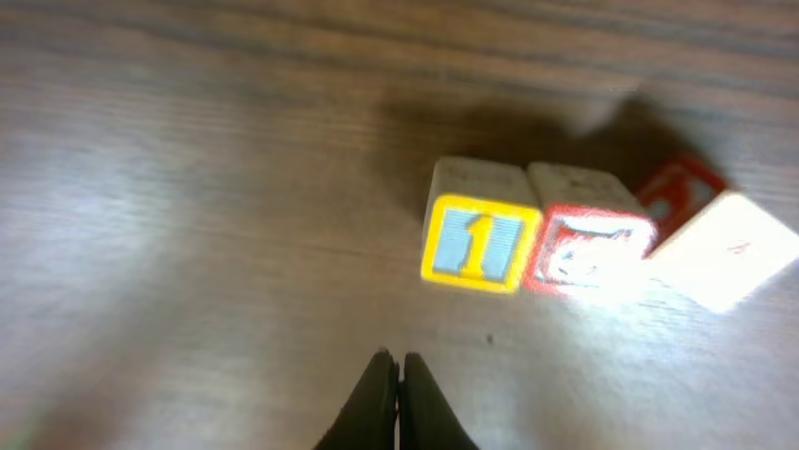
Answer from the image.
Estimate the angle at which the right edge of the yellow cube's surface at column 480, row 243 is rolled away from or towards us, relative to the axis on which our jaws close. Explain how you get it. Normal (right, down, forward): x=-0.11, y=0.50, z=-0.86
Line between the fingertips: x=1.00, y=0.01, z=0.00
Result: towards by 6 degrees
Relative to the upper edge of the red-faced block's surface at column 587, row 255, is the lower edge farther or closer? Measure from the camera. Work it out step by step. Normal (right, down, forward): x=-0.10, y=0.48, z=-0.87
Result: farther
